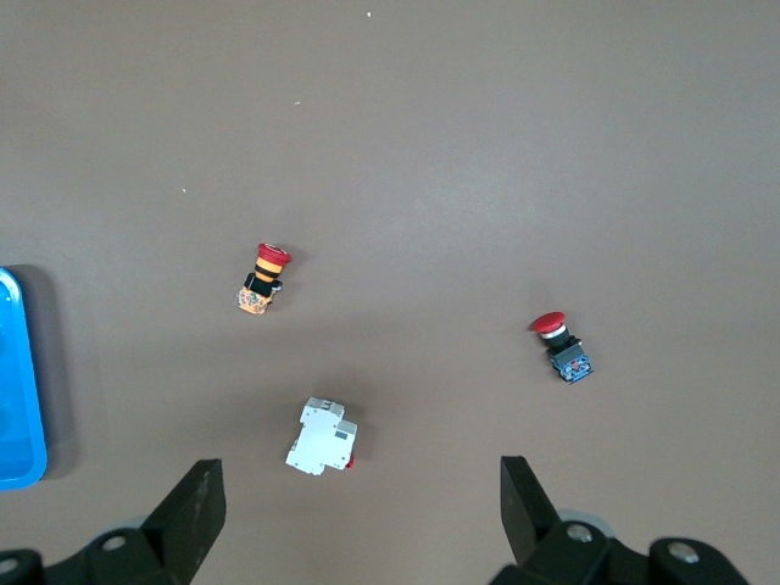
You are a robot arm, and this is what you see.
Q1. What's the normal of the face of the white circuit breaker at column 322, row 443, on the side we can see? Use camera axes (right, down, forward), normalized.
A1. x=0.00, y=0.05, z=-1.00

